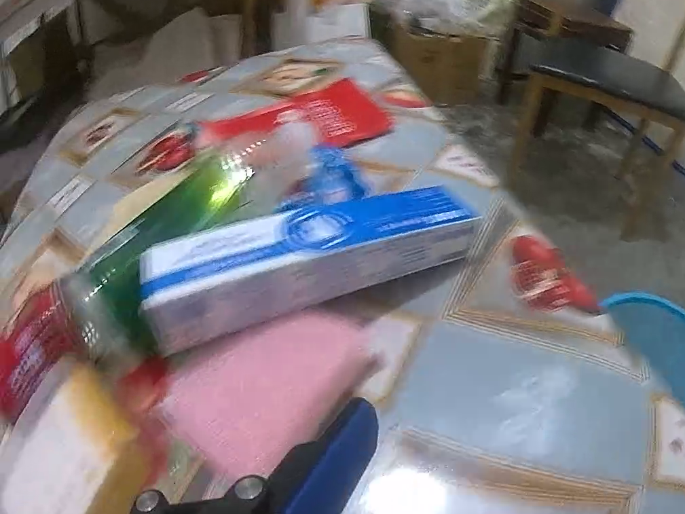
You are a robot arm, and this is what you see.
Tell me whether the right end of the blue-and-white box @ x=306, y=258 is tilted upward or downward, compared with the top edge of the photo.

Up

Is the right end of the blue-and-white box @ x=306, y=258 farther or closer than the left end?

Farther

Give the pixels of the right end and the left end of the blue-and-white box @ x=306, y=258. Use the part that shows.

x=477, y=213 and x=143, y=313

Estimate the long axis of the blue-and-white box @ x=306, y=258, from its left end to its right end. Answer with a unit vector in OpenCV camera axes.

[0.91, -0.25, 0.34]

